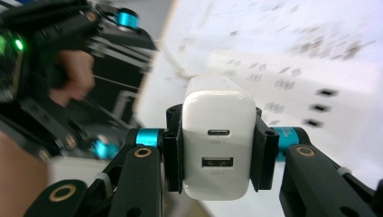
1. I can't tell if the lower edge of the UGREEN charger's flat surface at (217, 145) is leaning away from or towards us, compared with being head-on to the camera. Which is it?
away from us
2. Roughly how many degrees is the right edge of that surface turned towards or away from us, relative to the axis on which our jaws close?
towards us by 2 degrees
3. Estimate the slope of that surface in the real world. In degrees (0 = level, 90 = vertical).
60 degrees
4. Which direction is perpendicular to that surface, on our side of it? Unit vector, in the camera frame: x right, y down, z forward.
x=-0.02, y=0.24, z=-0.97
